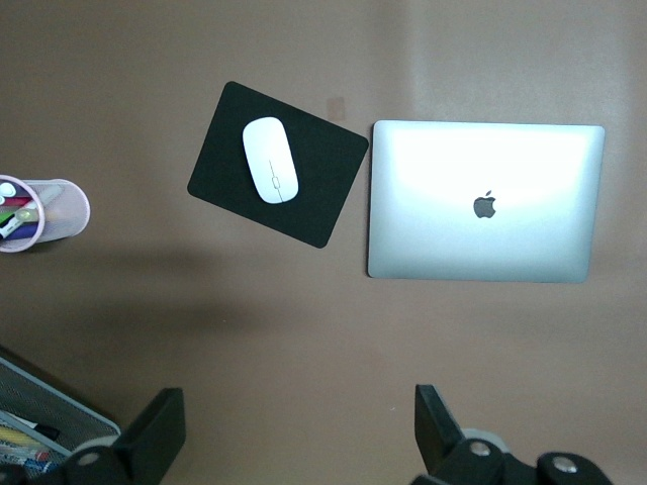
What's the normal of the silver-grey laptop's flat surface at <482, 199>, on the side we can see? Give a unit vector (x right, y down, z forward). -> [-0.02, 0.14, -0.99]
